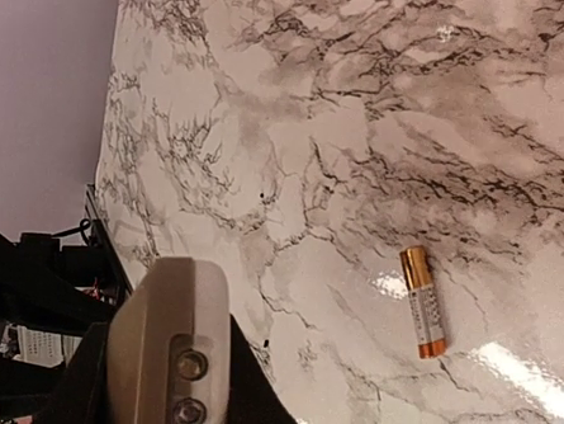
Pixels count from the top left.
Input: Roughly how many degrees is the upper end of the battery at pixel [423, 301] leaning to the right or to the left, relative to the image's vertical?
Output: To the left by 12 degrees
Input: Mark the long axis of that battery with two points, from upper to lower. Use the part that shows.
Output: [410, 247] and [434, 356]
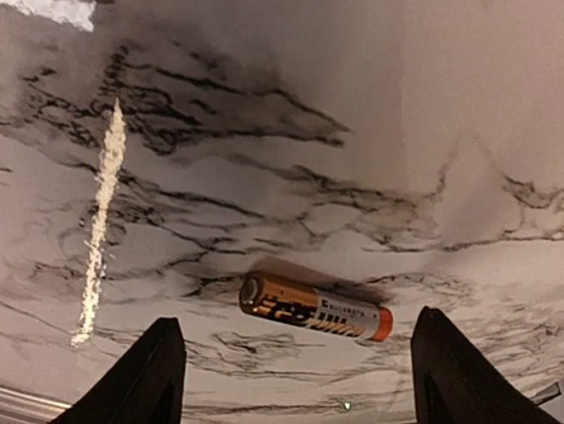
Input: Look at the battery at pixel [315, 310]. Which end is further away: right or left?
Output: The right end
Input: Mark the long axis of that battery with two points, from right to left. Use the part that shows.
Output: [391, 326] and [240, 289]
